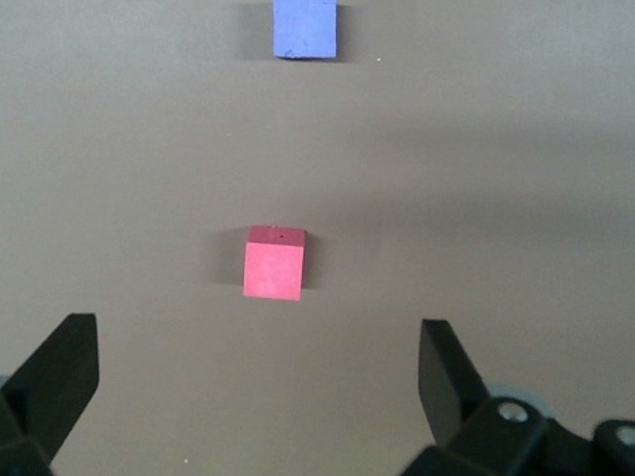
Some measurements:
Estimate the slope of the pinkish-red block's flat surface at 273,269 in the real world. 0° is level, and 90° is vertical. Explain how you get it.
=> Normal (right, down, forward): (0.02, 0.29, -0.96)
Up: (0.03, 0.30, -0.95)
Result: 1 degree
